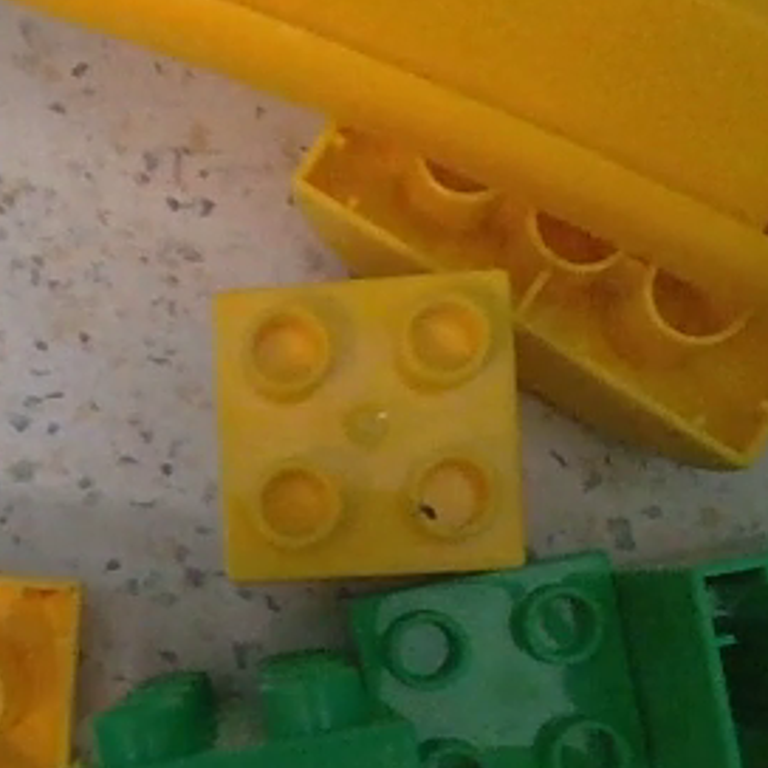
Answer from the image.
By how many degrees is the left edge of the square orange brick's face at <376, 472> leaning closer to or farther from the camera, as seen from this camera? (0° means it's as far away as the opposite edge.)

Closer by 6 deg

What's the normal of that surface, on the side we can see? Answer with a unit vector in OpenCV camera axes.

(0.11, -0.17, -0.98)

